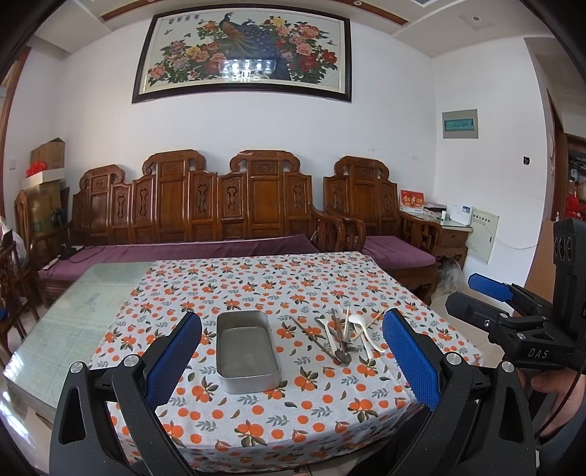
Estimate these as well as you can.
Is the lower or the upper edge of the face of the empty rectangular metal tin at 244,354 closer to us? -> The lower edge
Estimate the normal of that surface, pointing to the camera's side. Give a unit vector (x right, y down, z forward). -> [0.05, -0.95, -0.30]
